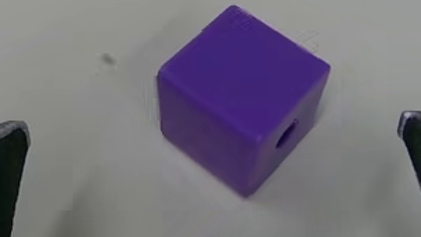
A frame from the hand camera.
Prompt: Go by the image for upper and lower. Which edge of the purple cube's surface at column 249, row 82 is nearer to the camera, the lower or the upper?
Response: the lower edge

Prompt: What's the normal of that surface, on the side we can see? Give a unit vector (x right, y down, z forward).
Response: x=0.03, y=-0.52, z=-0.85

